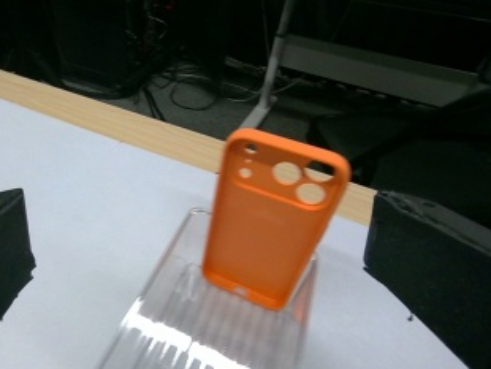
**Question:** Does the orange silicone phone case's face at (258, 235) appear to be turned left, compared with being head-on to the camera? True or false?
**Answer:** True.

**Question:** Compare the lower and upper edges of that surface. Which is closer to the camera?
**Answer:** Upper.

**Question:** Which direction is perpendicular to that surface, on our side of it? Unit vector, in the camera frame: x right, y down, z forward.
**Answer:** (-0.26, 0.57, -0.78)

